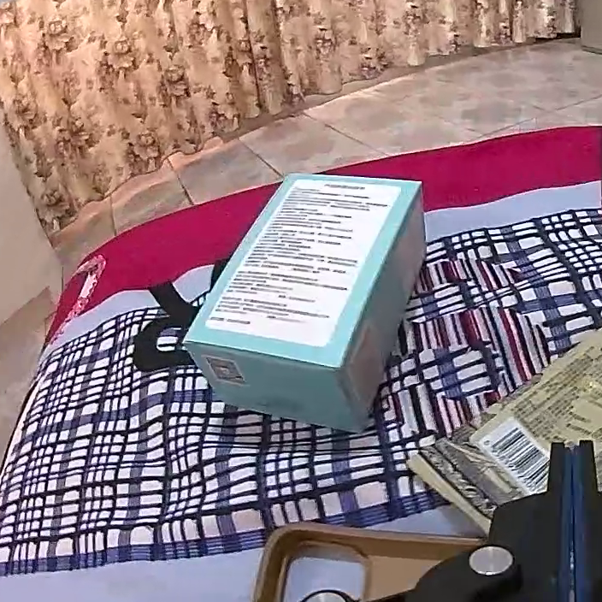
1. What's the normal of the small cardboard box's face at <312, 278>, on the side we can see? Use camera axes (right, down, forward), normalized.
(-0.25, -0.66, -0.70)
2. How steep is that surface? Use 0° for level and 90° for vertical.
6 degrees
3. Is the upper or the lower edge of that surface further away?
Upper
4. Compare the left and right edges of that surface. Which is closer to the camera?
Right
